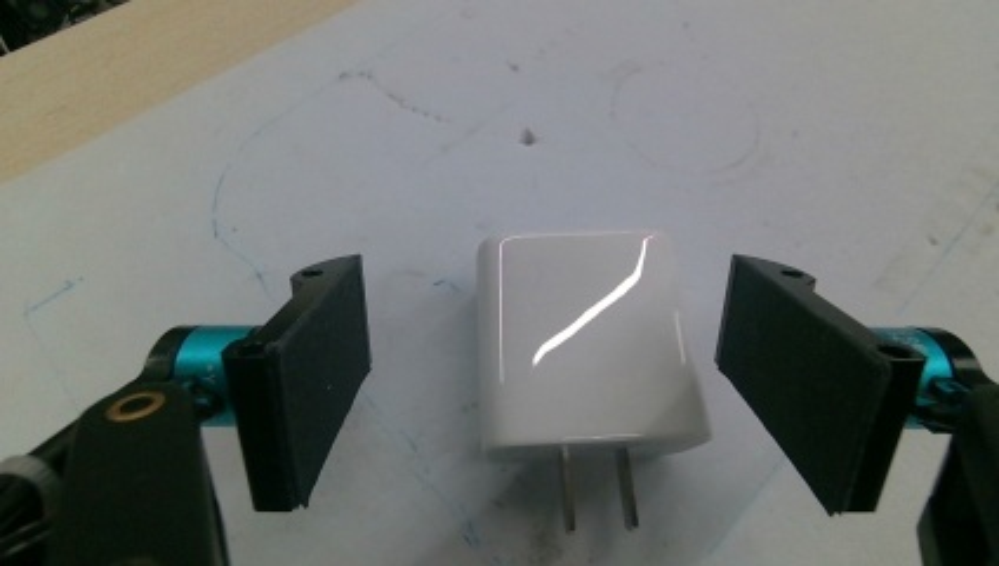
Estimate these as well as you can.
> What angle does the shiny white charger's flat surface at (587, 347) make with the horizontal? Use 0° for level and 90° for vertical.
1°
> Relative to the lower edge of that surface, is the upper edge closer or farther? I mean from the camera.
farther
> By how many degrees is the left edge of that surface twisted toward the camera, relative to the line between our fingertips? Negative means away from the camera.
1
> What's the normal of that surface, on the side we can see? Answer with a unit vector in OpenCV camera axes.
x=0.02, y=-0.42, z=-0.91
